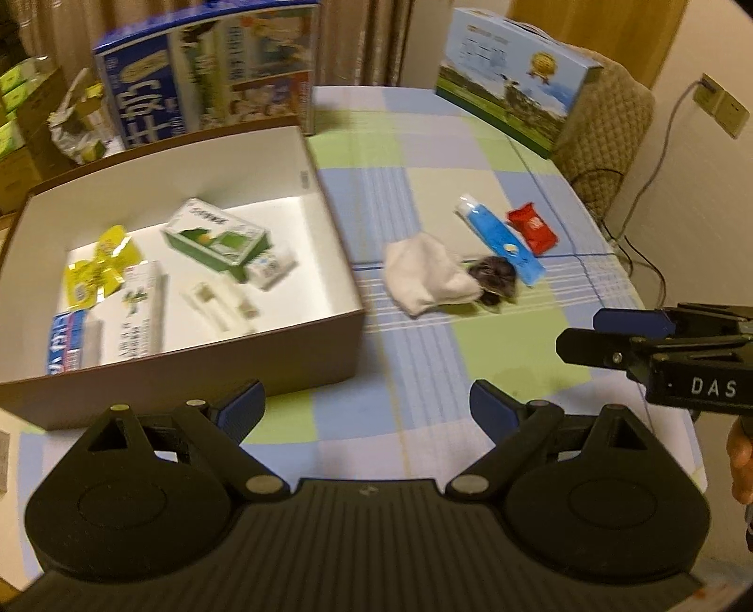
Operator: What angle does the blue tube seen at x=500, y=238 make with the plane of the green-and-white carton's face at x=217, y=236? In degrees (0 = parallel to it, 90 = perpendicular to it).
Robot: 10°.
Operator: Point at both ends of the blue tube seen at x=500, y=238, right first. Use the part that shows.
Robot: x=539, y=278 and x=459, y=200
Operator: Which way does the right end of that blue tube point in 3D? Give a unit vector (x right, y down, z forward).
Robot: (0.71, 0.70, -0.08)
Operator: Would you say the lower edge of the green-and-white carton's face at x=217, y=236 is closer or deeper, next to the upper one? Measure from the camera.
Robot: Closer.
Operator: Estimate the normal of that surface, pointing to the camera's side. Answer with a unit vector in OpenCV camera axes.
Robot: (0.13, -0.49, -0.86)
